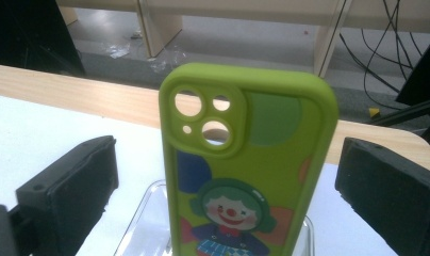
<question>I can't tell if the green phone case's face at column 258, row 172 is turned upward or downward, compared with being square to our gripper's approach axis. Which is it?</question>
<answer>Downward</answer>
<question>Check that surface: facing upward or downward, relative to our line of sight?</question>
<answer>Downward</answer>
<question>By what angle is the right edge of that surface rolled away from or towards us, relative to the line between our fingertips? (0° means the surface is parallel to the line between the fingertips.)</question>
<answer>Towards us by 15 degrees</answer>
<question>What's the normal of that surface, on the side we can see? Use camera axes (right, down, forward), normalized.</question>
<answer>[-0.21, 0.48, -0.85]</answer>
